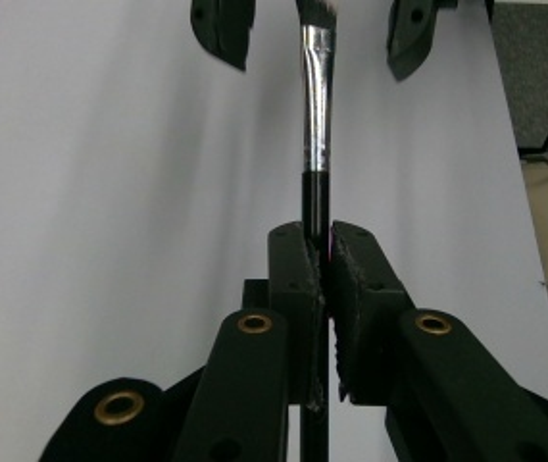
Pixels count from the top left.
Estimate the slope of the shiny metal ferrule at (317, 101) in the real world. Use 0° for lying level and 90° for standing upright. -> 23 deg
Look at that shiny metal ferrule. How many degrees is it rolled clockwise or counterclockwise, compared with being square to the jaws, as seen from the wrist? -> clockwise by 1 deg
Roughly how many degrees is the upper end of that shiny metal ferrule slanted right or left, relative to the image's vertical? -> right by 1 deg
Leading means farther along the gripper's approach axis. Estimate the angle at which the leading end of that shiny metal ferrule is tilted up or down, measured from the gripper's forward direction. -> up by 70 deg
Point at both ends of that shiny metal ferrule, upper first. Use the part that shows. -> (318, 25) and (317, 170)
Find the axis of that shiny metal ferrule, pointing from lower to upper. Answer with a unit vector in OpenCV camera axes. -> [0.01, -1.00, 0.02]
